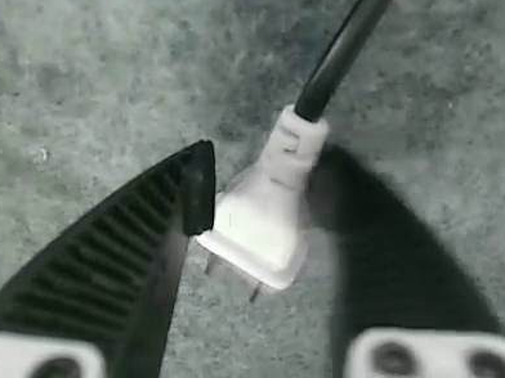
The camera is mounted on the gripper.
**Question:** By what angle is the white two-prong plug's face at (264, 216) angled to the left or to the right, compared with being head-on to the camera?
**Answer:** left by 6 deg

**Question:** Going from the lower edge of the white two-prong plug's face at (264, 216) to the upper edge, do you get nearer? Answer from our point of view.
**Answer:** yes

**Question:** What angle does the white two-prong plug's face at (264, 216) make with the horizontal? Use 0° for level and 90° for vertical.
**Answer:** 5 deg

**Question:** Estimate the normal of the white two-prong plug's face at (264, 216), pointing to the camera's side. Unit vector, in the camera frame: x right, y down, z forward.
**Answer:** (-0.11, 0.47, -0.87)

